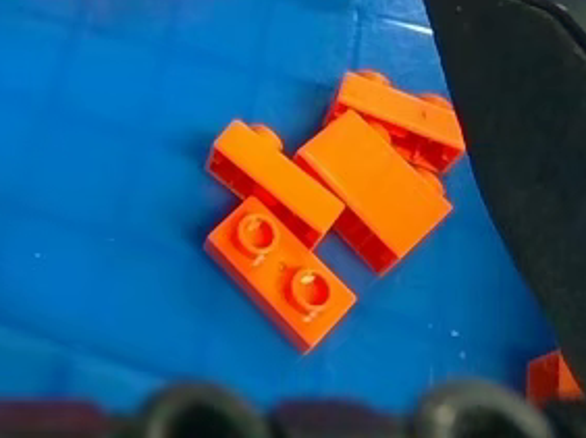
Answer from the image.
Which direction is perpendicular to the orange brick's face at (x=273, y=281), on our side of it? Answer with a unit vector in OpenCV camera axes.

(0.16, -0.27, -0.95)

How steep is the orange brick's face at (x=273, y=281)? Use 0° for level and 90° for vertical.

6°

